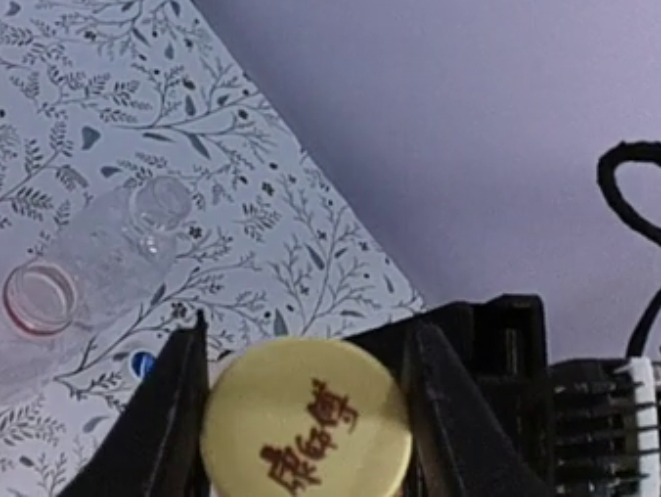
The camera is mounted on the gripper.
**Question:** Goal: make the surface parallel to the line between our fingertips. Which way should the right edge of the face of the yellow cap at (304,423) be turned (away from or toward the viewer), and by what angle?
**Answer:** 0 degrees

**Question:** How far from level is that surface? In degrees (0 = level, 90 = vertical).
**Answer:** 40 degrees

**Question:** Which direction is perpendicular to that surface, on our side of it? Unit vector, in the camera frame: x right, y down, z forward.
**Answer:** (0.02, -0.39, -0.92)

